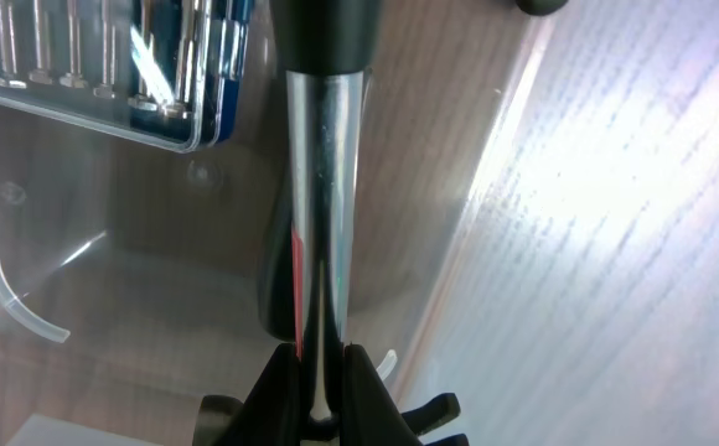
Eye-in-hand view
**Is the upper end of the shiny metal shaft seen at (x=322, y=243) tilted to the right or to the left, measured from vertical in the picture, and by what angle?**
1 degree to the right

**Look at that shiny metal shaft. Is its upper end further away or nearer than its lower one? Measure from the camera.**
nearer

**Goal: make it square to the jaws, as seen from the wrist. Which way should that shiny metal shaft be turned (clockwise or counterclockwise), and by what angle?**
0 degrees

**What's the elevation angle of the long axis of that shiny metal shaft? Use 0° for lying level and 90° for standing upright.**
4 degrees

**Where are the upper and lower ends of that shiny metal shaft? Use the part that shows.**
(x=324, y=72) and (x=320, y=421)

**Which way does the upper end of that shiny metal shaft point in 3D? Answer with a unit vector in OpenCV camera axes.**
x=0.05, y=-0.90, z=-0.43

